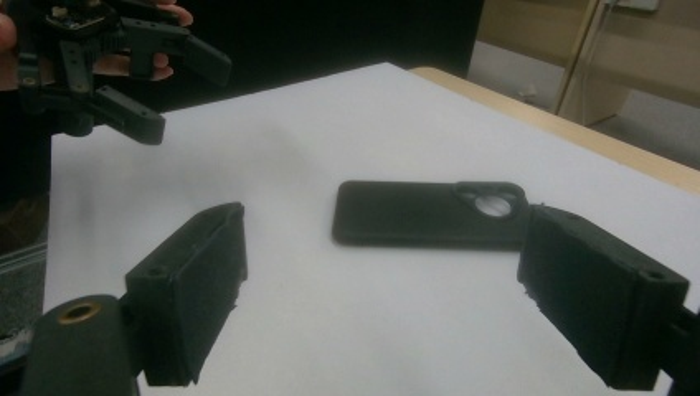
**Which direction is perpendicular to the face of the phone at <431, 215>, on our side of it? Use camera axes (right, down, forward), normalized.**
[-0.03, -0.79, -0.62]

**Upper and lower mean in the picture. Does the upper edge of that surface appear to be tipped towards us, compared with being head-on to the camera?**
No.

